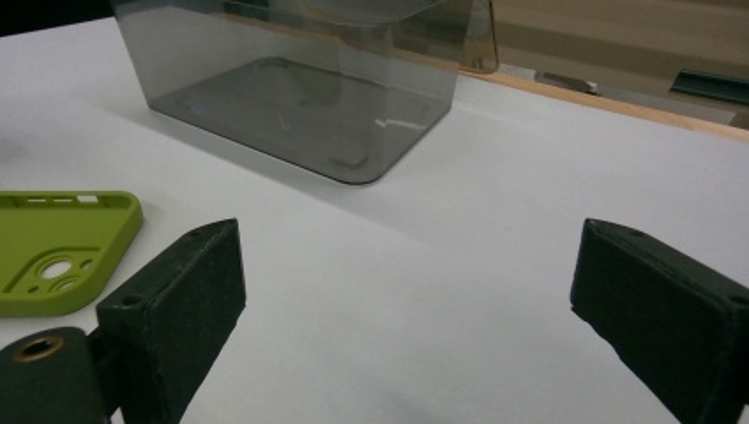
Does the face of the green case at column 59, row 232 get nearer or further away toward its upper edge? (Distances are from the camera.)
Further away.

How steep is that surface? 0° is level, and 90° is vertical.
3°.

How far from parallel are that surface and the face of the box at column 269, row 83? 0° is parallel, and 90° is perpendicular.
88°.

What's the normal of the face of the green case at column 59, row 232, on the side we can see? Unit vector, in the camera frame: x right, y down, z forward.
x=0.03, y=-0.74, z=-0.67

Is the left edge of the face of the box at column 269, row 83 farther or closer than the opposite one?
Farther.

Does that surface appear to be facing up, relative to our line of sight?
Nope.

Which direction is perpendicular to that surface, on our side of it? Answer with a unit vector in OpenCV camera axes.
x=-0.49, y=0.54, z=-0.68

